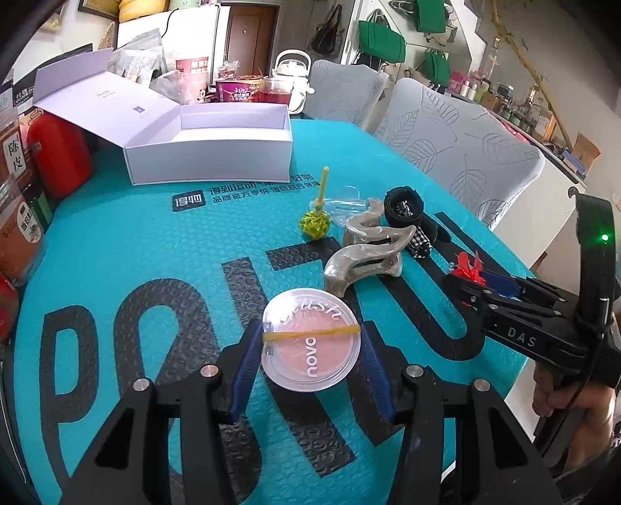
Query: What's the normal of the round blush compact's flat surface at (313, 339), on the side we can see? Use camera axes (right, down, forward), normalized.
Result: [0.08, -0.55, -0.83]
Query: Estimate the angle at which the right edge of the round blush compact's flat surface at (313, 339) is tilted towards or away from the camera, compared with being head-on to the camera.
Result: away from the camera by 5 degrees
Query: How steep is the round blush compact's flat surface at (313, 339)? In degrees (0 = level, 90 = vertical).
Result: 12 degrees
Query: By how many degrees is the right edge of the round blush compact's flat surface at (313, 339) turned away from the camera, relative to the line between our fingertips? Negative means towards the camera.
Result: 3
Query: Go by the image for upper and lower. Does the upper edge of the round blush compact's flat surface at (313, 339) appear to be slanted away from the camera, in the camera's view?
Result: yep
